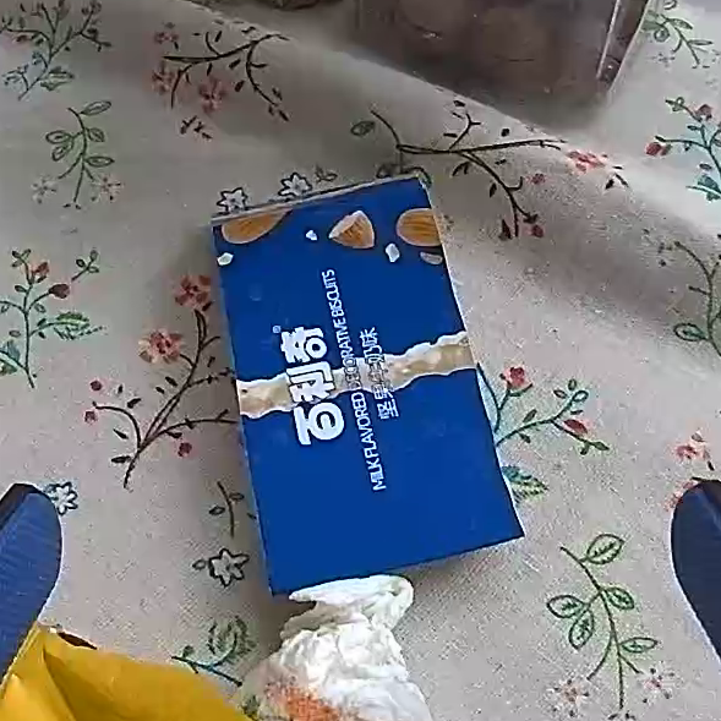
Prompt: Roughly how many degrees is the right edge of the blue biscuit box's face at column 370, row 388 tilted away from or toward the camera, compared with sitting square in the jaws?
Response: 0 degrees

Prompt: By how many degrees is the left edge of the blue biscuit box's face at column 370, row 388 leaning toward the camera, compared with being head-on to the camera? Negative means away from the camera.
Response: 0

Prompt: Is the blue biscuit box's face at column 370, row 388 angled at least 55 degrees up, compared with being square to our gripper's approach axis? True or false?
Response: false

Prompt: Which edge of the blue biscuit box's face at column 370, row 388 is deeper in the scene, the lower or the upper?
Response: the upper edge

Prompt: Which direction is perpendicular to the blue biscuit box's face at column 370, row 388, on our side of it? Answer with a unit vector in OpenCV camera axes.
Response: (-0.01, -0.37, -0.93)

